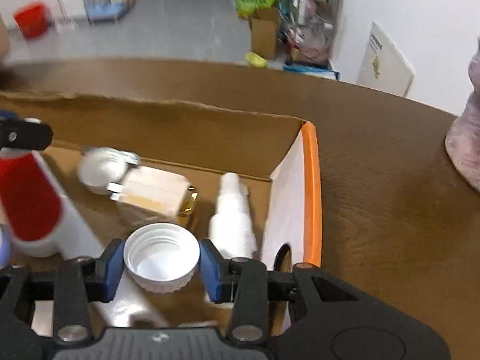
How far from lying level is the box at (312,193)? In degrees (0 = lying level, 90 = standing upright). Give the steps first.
Ends: lower (311,265); upper (308,122)
Axis, upper to lower (right, down, forward): (-0.12, 0.77, -0.62)
Up: (0.10, -0.62, -0.78)
Result: 0°
